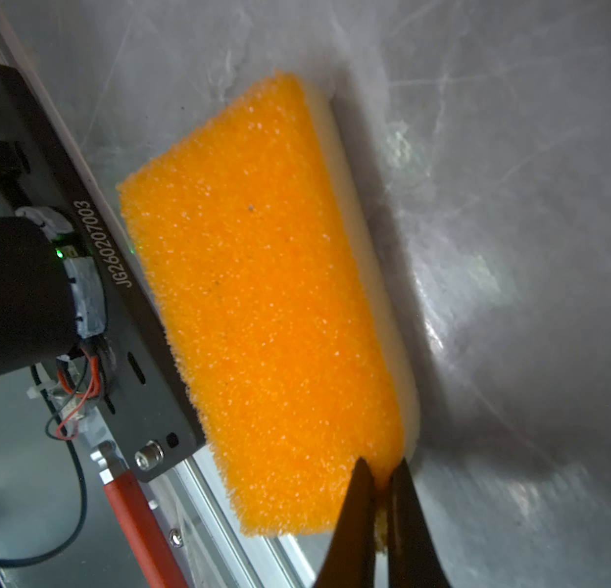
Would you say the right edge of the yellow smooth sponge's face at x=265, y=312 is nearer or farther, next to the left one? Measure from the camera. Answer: nearer
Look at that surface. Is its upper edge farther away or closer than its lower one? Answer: closer
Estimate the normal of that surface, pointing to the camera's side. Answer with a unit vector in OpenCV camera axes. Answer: [-0.55, 0.20, -0.81]
